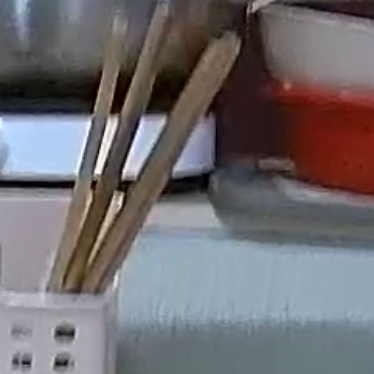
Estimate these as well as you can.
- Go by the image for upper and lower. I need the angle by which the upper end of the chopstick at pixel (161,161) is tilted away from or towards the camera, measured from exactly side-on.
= 27 degrees towards
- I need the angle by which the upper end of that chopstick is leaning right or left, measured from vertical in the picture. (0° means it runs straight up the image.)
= 29 degrees right
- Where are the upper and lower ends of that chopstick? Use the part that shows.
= (232,30) and (88,293)
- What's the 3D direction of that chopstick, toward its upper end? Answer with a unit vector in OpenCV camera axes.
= x=0.45, y=-0.77, z=-0.45
